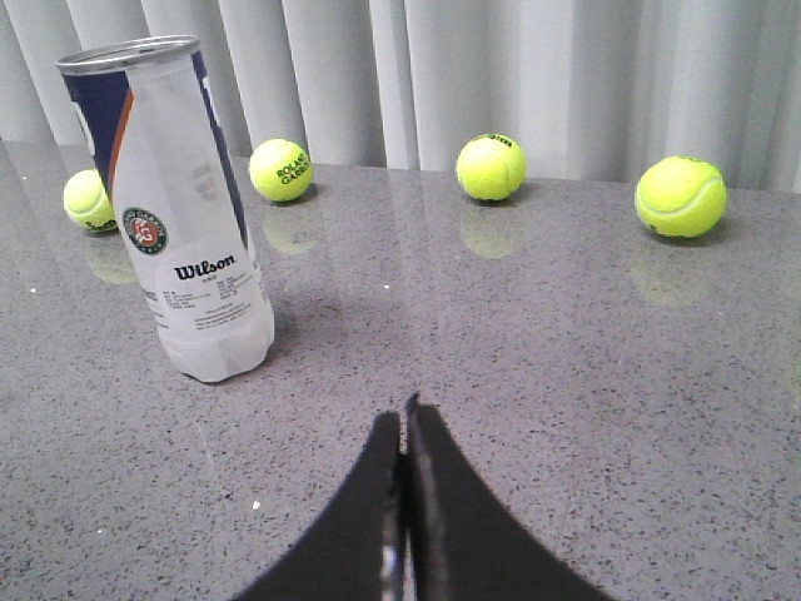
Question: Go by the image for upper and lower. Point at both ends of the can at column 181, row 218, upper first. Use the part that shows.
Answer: column 125, row 41 and column 231, row 376

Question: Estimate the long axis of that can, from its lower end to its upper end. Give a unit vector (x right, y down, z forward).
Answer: (-0.09, -0.83, -0.55)

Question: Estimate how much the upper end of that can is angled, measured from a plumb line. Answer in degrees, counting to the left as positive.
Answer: 0

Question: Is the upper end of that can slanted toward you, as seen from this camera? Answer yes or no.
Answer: yes

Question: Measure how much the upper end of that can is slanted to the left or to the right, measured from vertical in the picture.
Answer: 17° left

